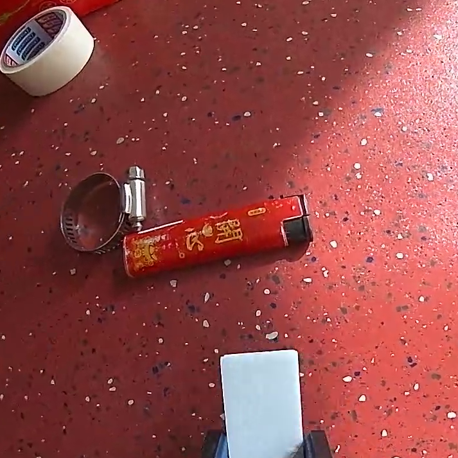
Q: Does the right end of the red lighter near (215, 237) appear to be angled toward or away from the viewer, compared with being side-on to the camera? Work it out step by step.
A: Ends: right (309, 218); left (123, 261)
Axis, left to right (right, down, forward): [0.97, -0.22, -0.13]
Result: Toward.
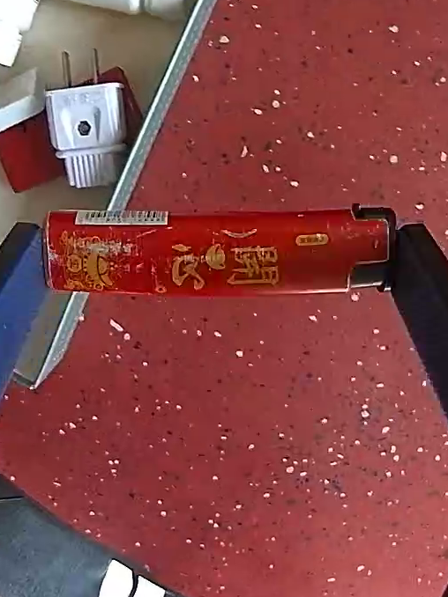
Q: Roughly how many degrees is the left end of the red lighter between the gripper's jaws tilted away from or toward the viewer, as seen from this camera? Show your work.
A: Ends: left (44, 247); right (395, 252)
Axis, right to left (right, down, forward): [-1.00, -0.01, -0.01]
Result: 0°.
